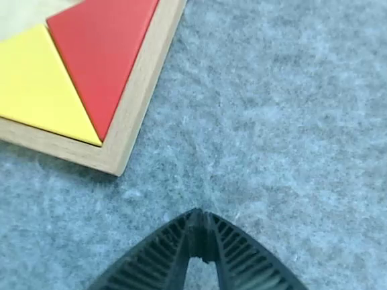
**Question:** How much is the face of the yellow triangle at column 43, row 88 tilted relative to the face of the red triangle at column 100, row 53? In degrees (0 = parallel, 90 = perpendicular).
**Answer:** 1 deg

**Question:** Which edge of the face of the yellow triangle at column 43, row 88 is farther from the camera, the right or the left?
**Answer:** left

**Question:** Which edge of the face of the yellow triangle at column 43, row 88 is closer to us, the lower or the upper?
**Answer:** lower

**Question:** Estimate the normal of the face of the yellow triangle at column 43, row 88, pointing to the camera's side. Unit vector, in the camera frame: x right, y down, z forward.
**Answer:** x=-0.09, y=-0.22, z=-0.97

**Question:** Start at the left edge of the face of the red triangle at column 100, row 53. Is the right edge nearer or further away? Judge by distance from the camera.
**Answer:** nearer

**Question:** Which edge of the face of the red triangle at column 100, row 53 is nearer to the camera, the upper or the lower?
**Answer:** lower

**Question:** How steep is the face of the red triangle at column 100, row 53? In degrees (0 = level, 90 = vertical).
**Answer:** 1 deg

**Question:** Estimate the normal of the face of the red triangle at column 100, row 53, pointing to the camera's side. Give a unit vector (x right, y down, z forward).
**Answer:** x=-0.08, y=-0.22, z=-0.97

